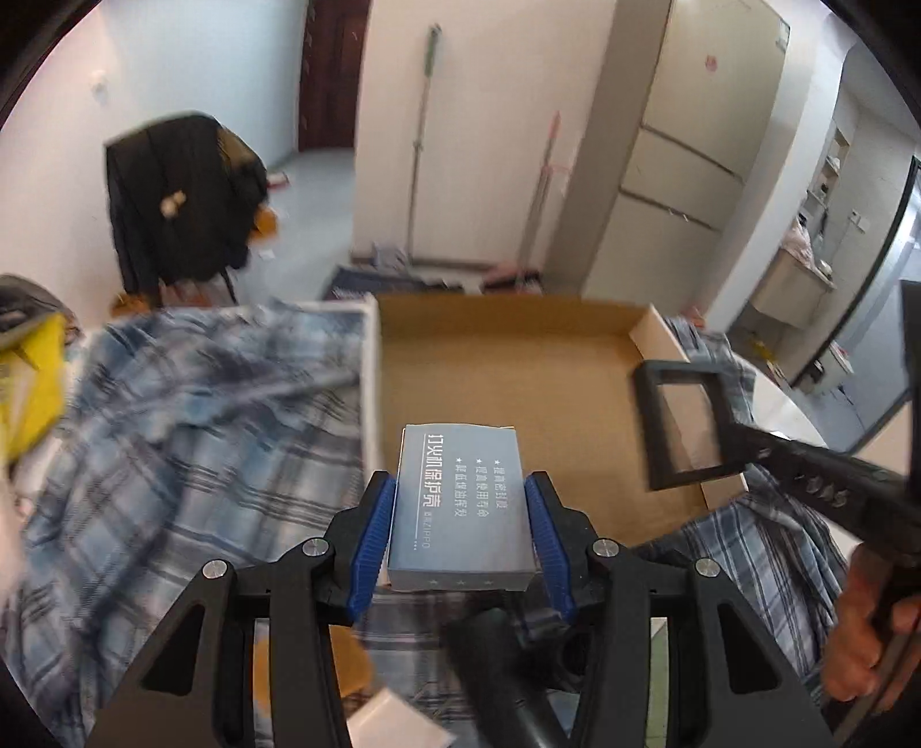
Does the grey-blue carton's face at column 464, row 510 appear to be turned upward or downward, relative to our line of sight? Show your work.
Normal (right, down, forward): [0.04, -0.83, -0.56]
Result: up
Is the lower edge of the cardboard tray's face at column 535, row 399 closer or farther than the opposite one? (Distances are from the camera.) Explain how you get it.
Normal (right, down, forward): [0.16, -0.62, -0.77]
Result: closer
